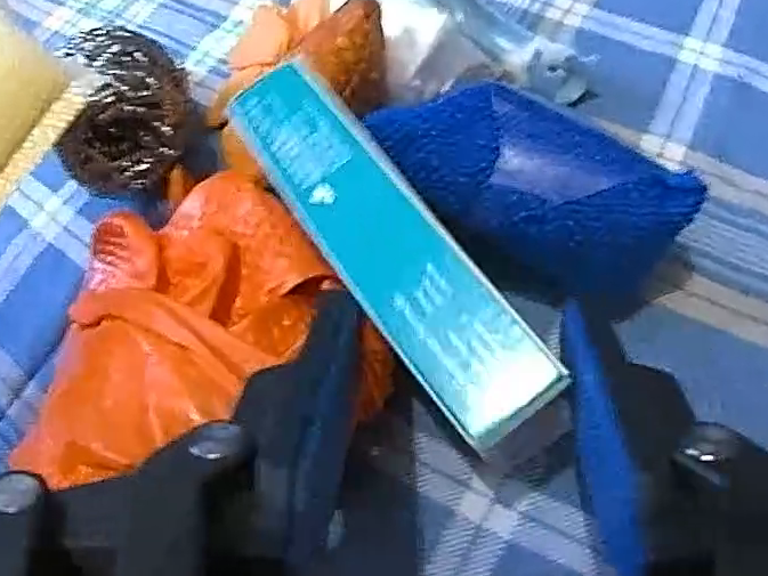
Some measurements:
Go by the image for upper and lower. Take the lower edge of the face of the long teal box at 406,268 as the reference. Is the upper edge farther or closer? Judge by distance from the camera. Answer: Farther.
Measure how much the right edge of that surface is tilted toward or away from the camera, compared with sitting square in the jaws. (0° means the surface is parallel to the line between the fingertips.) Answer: 10° toward the camera.
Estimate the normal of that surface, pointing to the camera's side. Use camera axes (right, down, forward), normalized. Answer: [-0.27, -0.31, -0.91]
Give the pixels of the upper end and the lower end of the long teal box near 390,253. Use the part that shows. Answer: 260,79 and 526,422
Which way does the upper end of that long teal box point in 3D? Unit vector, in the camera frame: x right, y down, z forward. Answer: [-0.54, -0.73, 0.41]
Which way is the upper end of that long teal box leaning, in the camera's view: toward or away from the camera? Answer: Away from the camera.
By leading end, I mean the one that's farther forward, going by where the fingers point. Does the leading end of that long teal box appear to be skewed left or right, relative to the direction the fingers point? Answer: Left.
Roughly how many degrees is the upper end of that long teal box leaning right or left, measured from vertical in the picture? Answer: 38° left.
